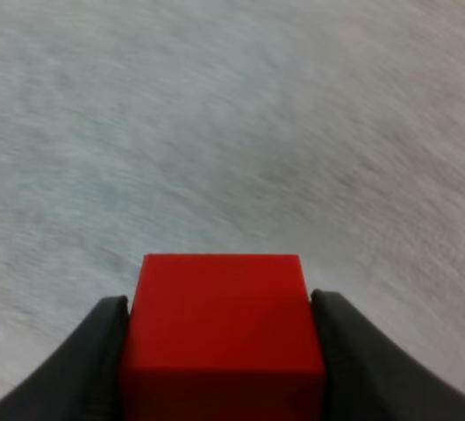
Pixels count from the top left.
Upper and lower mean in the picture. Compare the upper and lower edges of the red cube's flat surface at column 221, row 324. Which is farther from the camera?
the upper edge
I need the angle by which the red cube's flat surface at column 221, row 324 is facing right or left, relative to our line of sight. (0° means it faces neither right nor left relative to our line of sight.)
1 degree right
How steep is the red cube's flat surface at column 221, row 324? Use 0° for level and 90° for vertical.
63 degrees
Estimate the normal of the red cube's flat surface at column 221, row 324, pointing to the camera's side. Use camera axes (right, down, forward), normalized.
x=0.02, y=-0.87, z=-0.49
